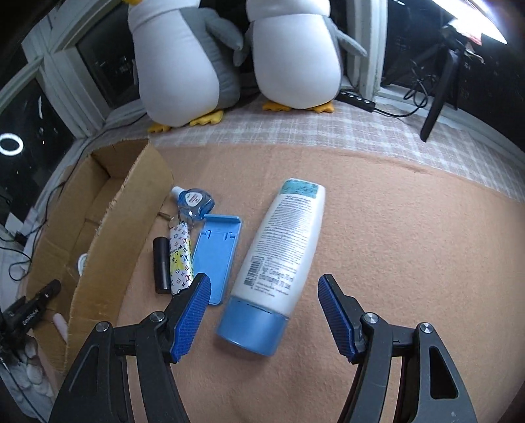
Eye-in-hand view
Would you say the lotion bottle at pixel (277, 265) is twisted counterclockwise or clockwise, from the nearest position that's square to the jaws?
CW
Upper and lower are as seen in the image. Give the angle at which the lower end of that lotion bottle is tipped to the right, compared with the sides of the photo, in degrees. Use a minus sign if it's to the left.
-21
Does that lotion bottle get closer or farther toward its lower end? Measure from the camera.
Closer
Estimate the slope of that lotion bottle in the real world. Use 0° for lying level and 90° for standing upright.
4 degrees
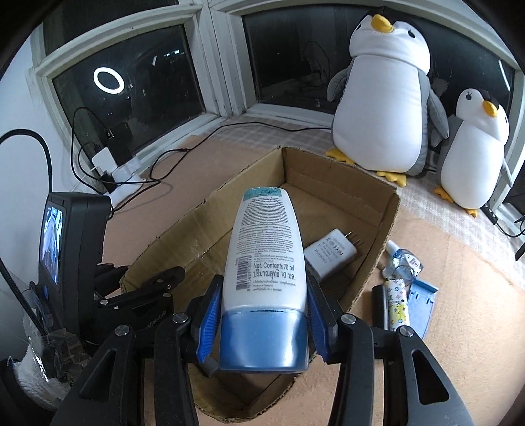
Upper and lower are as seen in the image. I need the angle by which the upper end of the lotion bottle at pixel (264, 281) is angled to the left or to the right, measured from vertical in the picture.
Right by 2 degrees
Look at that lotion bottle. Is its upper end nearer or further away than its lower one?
Further away
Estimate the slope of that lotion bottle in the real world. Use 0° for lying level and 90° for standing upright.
1 degree
